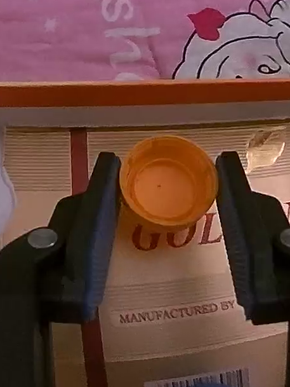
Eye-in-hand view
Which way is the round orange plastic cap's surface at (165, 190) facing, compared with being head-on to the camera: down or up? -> up
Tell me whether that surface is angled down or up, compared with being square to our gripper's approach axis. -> up
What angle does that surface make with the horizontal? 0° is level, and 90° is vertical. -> 8°
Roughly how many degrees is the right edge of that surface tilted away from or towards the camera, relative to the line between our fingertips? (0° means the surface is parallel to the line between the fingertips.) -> 1° away from the camera
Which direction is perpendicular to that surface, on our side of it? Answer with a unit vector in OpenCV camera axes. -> x=-0.02, y=-0.19, z=-0.98
